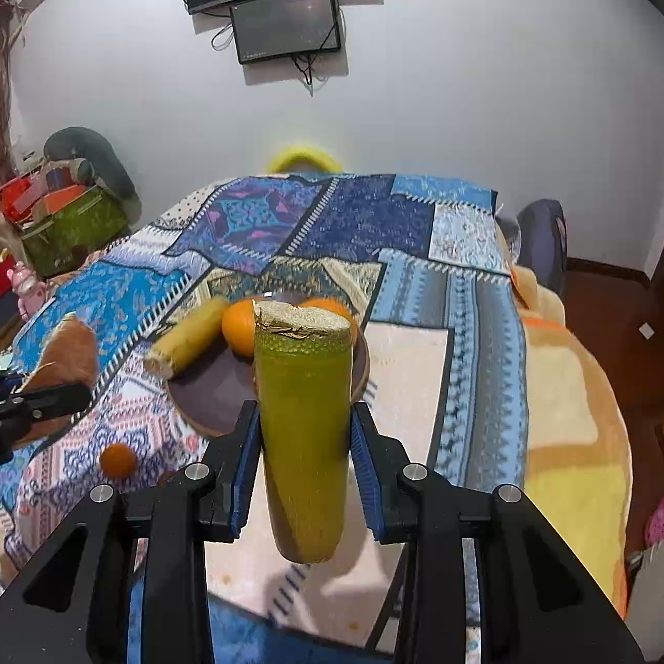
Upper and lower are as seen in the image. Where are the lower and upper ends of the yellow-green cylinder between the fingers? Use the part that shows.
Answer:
x=309, y=563 and x=300, y=299
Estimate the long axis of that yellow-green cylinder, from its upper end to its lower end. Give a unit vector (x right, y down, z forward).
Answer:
x=0.02, y=0.99, z=0.16
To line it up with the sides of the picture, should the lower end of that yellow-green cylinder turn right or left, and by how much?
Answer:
turn it left by 2°
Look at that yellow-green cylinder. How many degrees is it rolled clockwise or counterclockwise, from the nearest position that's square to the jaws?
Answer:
counterclockwise by 2°
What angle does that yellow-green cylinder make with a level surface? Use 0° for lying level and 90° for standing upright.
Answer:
54°
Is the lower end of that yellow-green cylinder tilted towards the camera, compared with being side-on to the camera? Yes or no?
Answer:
no
